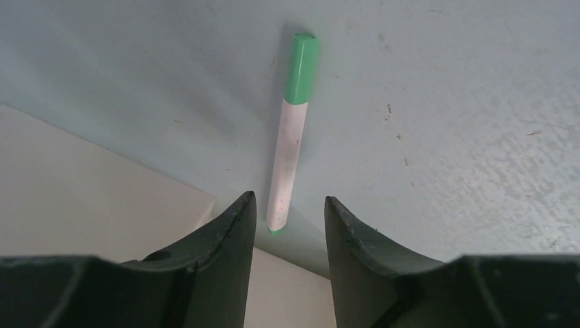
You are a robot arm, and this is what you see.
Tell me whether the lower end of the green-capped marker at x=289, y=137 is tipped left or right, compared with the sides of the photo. Left.
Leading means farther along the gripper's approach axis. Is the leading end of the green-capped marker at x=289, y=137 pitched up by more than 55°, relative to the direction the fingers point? Yes.
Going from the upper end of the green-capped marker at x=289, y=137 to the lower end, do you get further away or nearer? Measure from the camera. Further away.
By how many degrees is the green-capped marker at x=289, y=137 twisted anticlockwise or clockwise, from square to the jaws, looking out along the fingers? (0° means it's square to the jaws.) 9° clockwise.
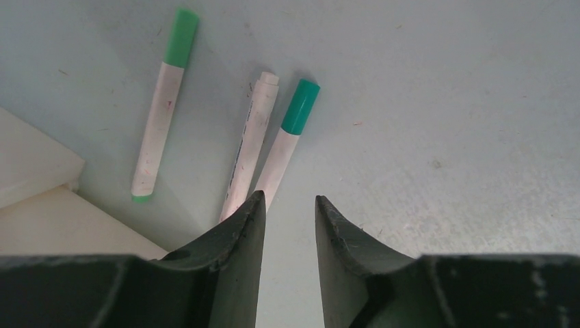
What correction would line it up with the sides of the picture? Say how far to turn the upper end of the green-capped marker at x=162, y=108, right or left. Turn it 15° left.
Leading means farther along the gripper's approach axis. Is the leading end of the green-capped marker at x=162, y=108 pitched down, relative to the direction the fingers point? No.
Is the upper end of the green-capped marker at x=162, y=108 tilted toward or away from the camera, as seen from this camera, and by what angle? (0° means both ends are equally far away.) 18° toward the camera.
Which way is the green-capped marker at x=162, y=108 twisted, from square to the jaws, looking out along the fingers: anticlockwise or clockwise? Clockwise.
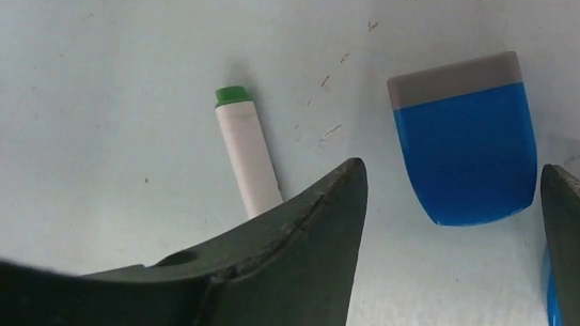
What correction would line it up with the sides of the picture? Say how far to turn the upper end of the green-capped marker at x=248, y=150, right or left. Turn it 16° right.
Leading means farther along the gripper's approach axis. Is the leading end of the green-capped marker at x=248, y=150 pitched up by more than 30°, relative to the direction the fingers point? Yes.
